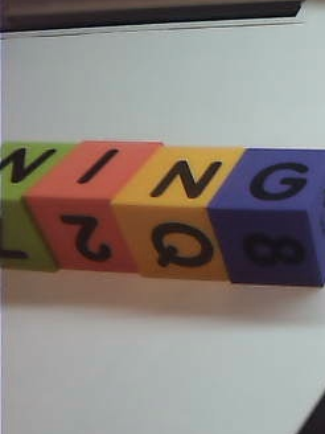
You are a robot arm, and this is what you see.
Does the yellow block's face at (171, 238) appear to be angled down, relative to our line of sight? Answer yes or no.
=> yes
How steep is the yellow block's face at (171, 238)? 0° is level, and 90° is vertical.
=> 90 degrees
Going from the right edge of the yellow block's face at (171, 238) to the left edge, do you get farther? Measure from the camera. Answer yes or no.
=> yes
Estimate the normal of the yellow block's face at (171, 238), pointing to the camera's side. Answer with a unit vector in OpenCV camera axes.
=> (-0.44, 0.63, -0.64)
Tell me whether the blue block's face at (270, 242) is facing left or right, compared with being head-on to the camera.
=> left
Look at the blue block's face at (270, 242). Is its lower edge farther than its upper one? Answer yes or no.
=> yes
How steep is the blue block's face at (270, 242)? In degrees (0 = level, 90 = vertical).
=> 89 degrees
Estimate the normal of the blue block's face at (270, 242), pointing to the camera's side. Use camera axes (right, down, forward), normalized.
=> (-0.43, 0.63, -0.65)
